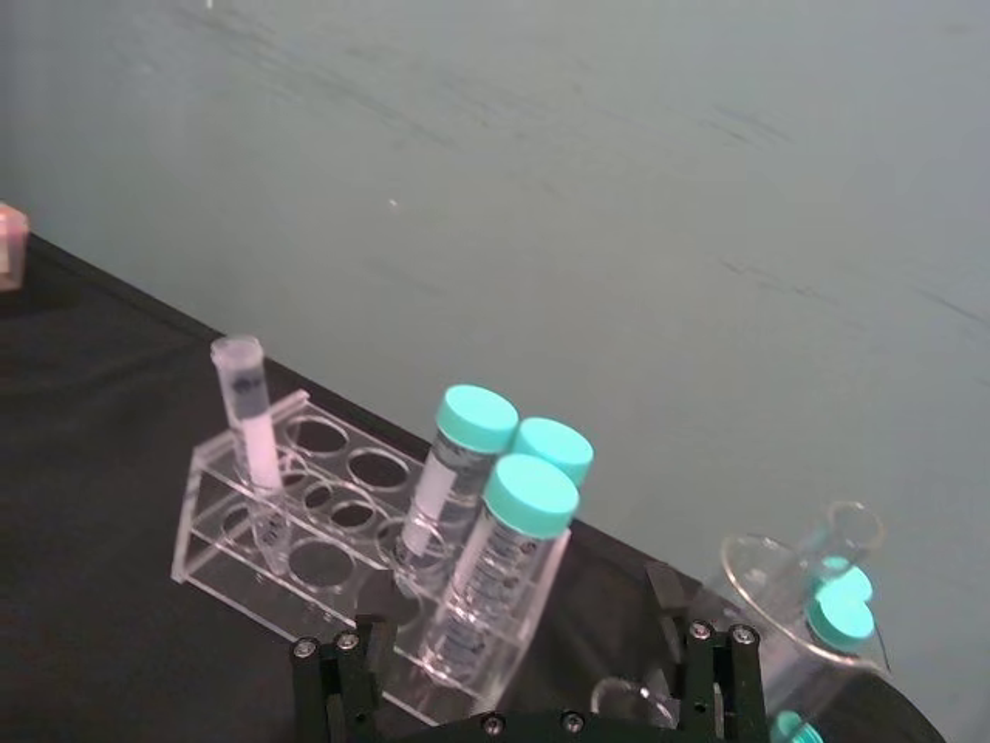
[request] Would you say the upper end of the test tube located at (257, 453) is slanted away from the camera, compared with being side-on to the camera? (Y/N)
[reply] N
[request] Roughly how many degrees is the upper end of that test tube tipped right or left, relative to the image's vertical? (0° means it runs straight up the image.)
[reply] left by 11 degrees
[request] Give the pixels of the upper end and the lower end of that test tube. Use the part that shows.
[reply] (235, 335) and (280, 574)
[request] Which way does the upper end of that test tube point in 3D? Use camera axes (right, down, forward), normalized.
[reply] [0.03, -0.88, -0.47]
